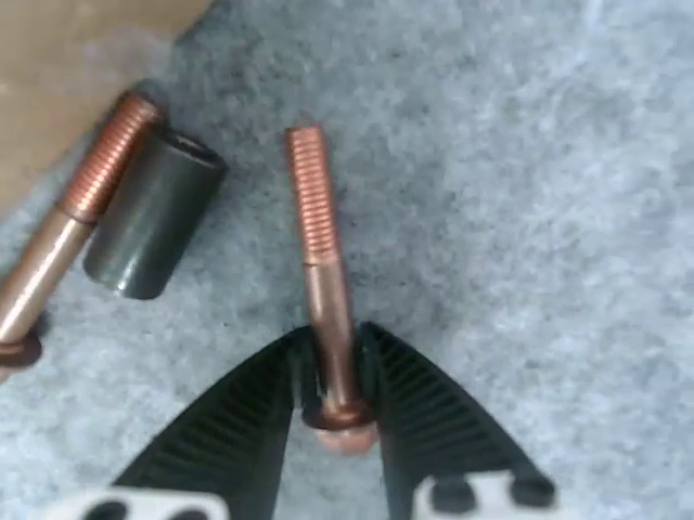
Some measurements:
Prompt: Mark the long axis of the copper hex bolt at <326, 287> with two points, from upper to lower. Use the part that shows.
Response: <302, 126> and <351, 453>

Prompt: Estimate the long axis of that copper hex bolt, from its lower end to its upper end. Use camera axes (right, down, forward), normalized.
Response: x=-0.14, y=-0.98, z=-0.17

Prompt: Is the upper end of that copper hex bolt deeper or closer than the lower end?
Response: Closer.

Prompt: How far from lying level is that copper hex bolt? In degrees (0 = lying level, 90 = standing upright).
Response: 5°.

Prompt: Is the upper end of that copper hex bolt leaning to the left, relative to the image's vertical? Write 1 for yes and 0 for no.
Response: 1

